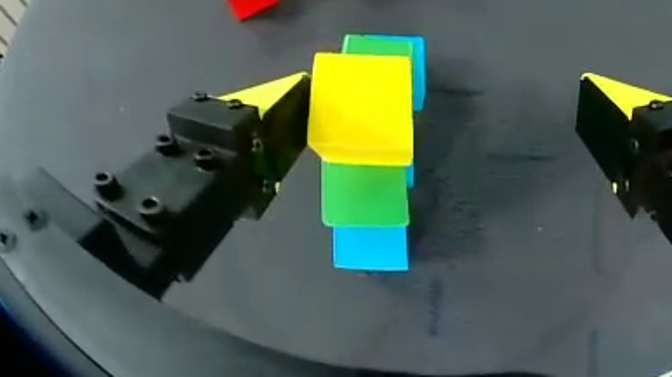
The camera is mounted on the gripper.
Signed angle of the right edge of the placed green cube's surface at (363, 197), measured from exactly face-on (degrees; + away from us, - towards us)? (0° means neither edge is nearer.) -7
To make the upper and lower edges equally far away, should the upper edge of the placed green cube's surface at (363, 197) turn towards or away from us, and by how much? turn it 3° towards us
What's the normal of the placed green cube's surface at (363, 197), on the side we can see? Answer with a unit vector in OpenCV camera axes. x=-0.19, y=-0.07, z=-0.98
